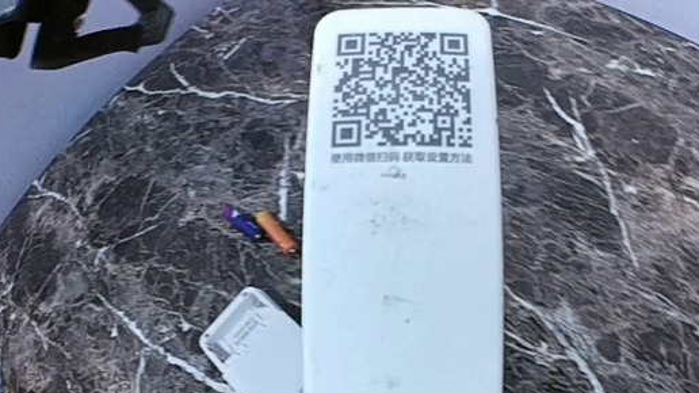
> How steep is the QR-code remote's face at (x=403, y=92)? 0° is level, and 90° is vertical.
23°
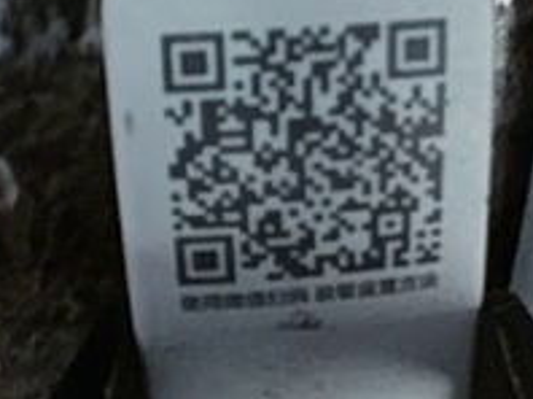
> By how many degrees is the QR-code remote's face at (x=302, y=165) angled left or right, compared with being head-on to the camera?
right by 9°
